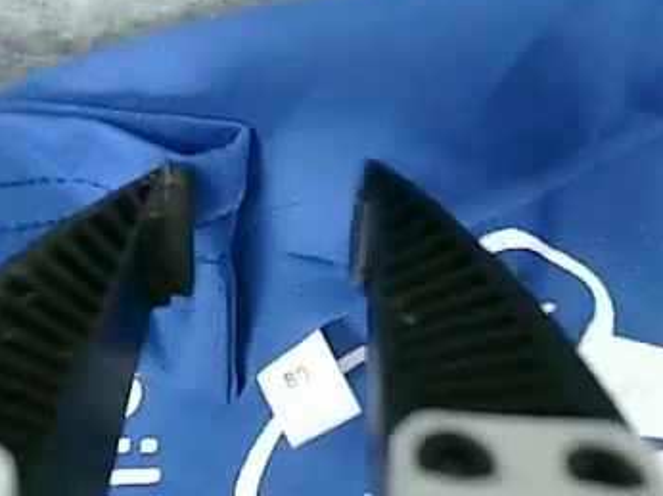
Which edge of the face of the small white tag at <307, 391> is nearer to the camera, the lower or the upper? The upper edge
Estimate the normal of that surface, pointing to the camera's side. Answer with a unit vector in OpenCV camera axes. [0.07, 0.47, -0.88]
